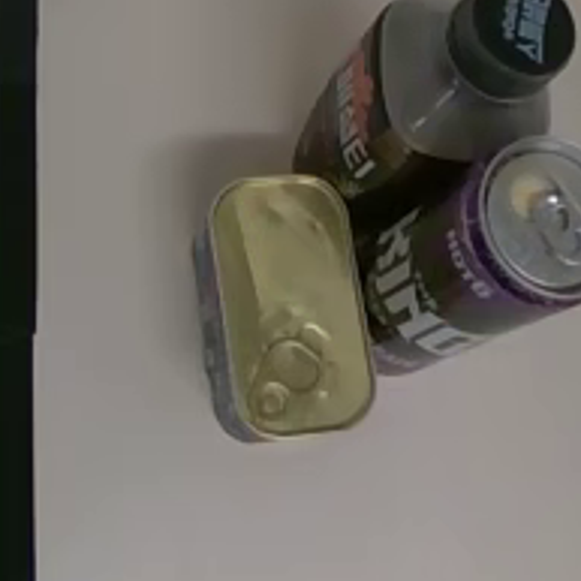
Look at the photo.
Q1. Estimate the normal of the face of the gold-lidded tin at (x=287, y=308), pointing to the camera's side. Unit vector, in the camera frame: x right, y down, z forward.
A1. [0.22, -0.18, -0.96]

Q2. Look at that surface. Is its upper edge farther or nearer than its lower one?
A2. farther

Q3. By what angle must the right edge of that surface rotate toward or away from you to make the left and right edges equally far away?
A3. turn it toward me by 13°

